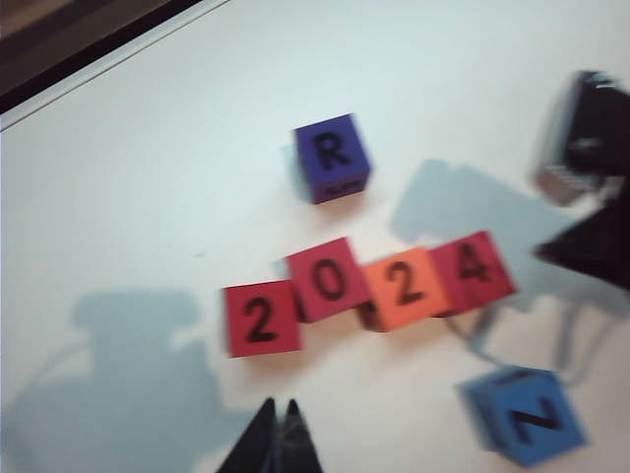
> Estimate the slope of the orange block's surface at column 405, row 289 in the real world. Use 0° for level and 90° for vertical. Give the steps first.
Normal (right, down, forward): x=0.00, y=-0.24, z=-0.97
Up: x=0.01, y=-0.24, z=-0.97
Result: 0°
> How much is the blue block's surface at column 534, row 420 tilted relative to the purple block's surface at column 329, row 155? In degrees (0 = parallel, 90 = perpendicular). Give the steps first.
Normal (right, down, forward): x=0.00, y=-0.25, z=-0.97
Other normal: x=-0.01, y=-0.24, z=-0.97
Result: 1°
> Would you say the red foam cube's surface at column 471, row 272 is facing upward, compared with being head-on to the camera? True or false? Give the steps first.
Normal (right, down, forward): x=0.00, y=-0.26, z=-0.97
Result: true
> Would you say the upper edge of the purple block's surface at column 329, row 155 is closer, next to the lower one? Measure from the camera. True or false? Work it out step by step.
Normal (right, down, forward): x=-0.01, y=-0.24, z=-0.97
Result: false
